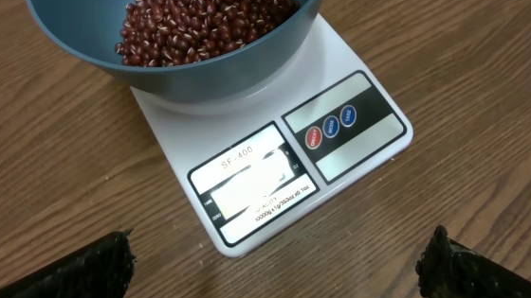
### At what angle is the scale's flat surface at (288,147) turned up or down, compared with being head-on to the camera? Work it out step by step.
Normal (right, down, forward): (-0.06, -0.27, -0.96)
Result: 16 degrees up

